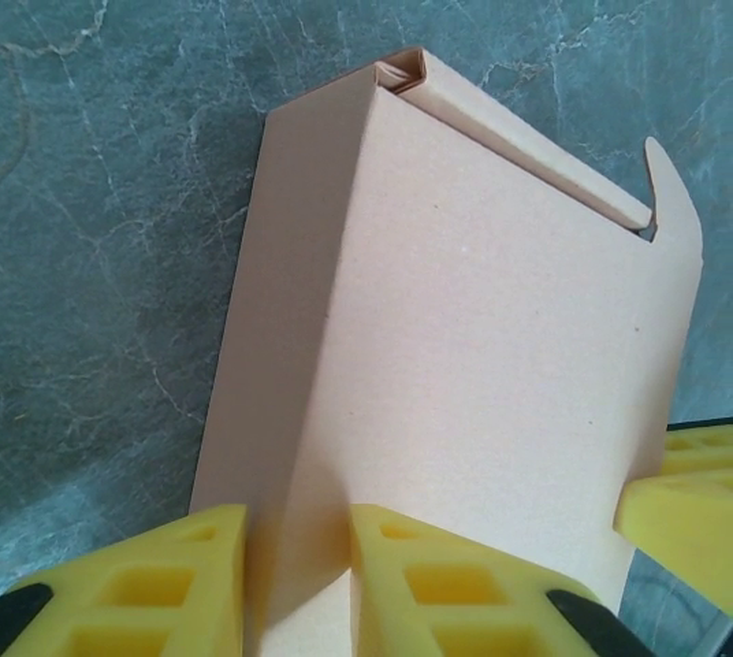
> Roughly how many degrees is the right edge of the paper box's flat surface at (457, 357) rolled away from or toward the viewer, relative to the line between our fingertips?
Away by 34 deg.
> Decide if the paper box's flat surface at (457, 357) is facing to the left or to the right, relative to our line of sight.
Right.
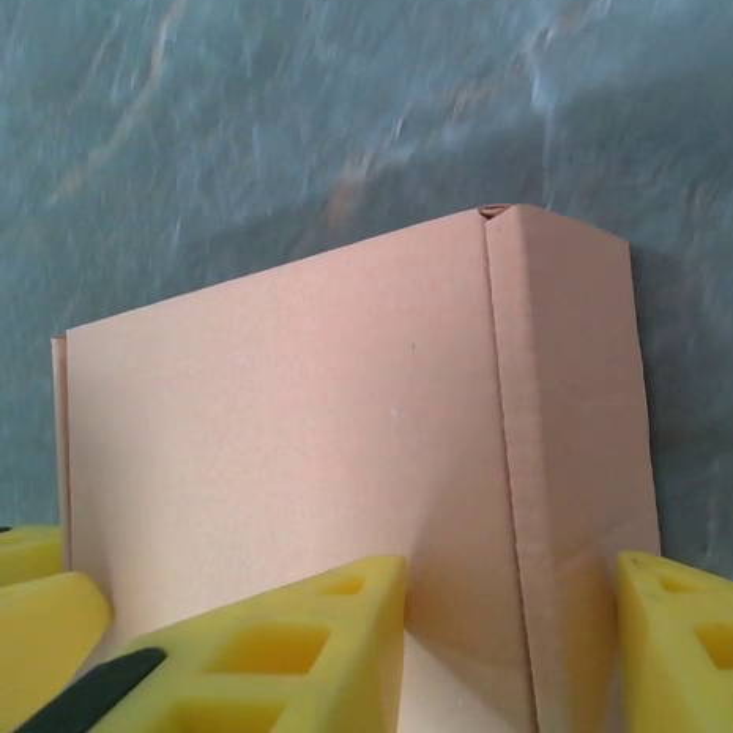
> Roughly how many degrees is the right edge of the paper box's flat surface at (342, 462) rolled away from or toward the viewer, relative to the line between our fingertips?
Toward by 33 deg.
